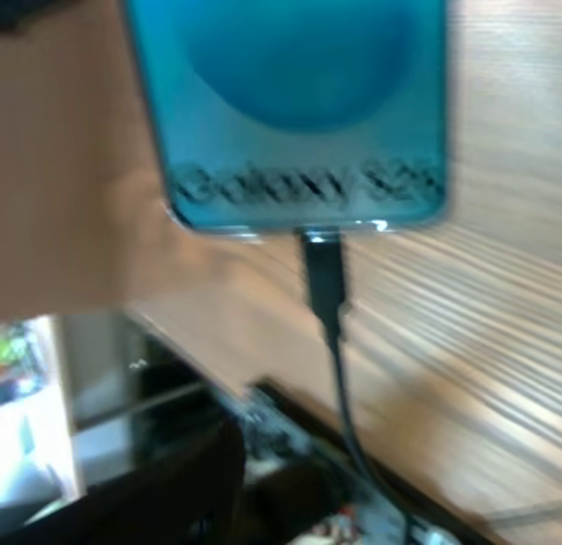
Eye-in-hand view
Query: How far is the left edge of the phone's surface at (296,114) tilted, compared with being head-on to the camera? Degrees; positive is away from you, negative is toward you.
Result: 15
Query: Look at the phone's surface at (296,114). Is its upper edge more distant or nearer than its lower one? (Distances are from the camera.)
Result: nearer
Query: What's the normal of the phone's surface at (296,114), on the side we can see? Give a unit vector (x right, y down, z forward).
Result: (-0.28, 0.43, -0.86)
